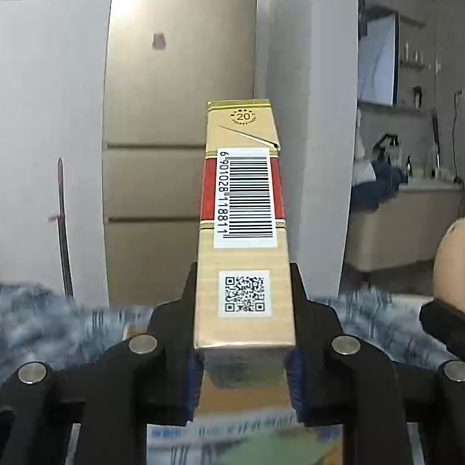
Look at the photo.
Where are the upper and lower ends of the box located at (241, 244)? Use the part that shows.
(241, 100) and (241, 387)

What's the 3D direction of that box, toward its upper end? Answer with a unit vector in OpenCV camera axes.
x=0.02, y=-0.83, z=0.56

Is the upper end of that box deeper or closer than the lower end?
deeper

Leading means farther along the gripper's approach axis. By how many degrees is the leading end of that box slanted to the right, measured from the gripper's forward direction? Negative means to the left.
0

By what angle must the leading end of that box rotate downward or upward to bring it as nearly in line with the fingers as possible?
turn it 32° downward

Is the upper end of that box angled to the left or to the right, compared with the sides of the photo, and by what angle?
0°

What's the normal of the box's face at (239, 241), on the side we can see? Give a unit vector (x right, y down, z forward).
x=-0.10, y=-0.56, z=-0.82

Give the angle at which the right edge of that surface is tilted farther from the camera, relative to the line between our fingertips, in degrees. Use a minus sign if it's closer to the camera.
-5

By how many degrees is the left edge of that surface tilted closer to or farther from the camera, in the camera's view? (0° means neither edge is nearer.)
6° farther from the camera

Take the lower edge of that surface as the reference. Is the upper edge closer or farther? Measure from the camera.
farther

